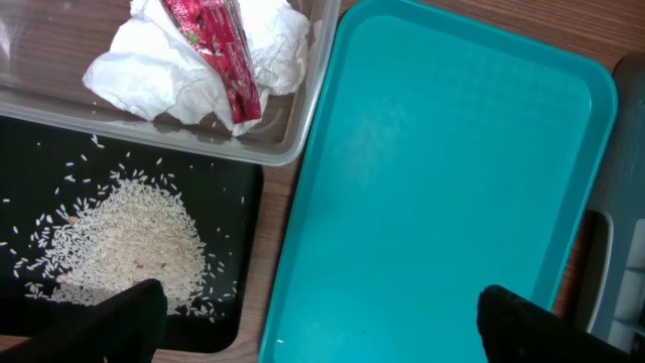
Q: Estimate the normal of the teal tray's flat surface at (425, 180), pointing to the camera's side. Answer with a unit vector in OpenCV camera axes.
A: [0.12, 0.12, -0.98]
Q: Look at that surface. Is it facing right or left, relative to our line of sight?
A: right
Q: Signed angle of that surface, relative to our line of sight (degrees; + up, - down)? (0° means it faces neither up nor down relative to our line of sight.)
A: -8
